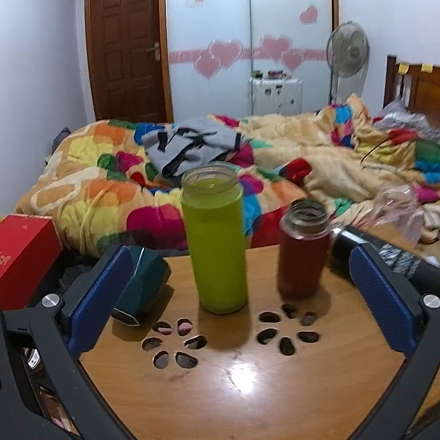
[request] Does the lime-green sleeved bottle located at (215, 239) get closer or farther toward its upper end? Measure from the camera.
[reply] closer
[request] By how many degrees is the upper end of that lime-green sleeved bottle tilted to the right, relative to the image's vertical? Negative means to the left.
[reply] -6
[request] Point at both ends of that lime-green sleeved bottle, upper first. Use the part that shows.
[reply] (207, 163) and (224, 313)
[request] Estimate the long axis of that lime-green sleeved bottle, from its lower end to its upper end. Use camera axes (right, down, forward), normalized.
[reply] x=-0.07, y=-0.85, z=-0.52
